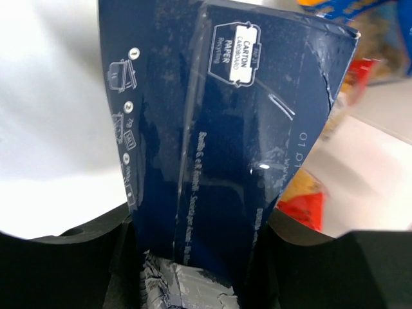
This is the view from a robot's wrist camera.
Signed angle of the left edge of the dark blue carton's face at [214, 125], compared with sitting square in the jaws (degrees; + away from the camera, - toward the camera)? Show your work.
Normal (right, down, forward): x=-0.05, y=0.27, z=-0.96
Line between the fingertips: x=1.00, y=0.00, z=-0.03
Result: 1
